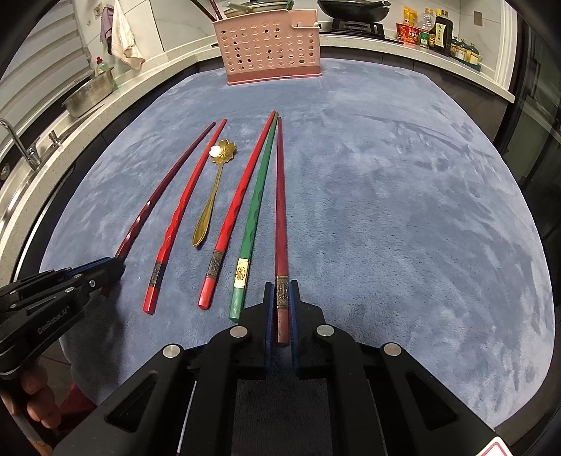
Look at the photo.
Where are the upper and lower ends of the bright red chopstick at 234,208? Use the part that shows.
274,110 and 202,309

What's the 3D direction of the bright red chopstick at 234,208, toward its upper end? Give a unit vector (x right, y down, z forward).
[0.16, -0.82, 0.55]

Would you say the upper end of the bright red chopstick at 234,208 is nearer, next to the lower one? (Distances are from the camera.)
No

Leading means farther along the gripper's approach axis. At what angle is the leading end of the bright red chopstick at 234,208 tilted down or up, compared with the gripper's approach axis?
44 degrees up

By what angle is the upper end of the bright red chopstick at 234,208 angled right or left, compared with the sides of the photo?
20 degrees right

